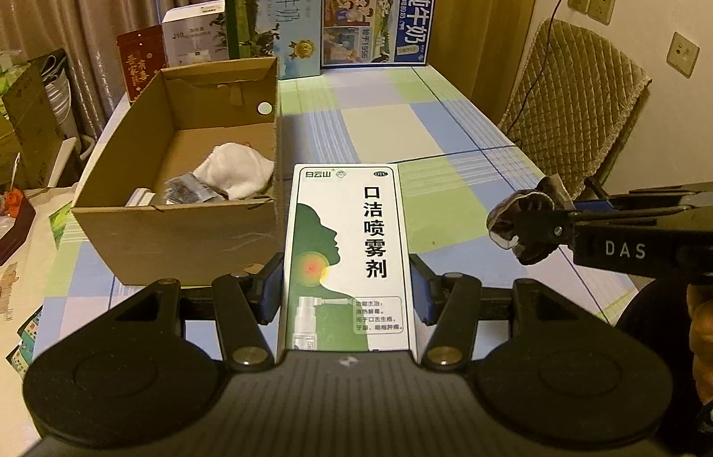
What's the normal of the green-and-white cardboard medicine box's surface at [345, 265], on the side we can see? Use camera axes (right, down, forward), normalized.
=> x=0.03, y=-0.52, z=-0.86
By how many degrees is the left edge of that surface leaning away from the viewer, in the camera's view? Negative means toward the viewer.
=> 0
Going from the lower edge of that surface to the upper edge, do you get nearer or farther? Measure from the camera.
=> farther
